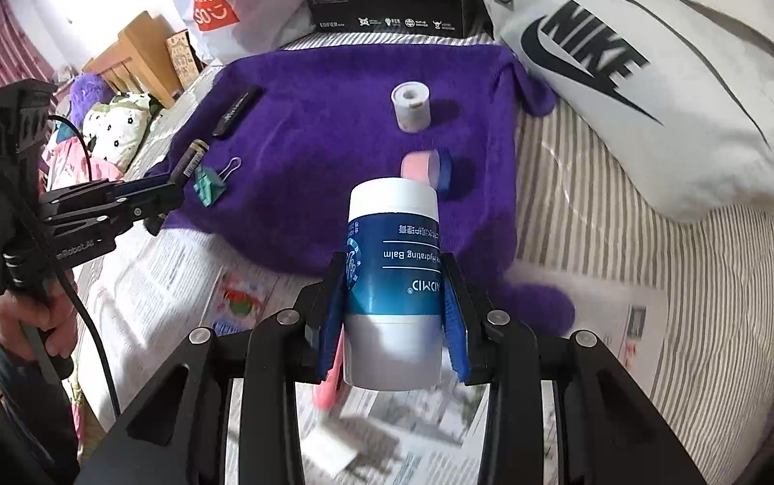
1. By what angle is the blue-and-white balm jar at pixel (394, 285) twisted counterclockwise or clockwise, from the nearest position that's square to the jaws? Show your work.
Ends: upper (394, 178); lower (393, 391)
Axis, lower to upper (right, down, forward): (0.01, -0.98, 0.18)
Fingers: (0.02, -0.44, 0.90)
Result: 0°
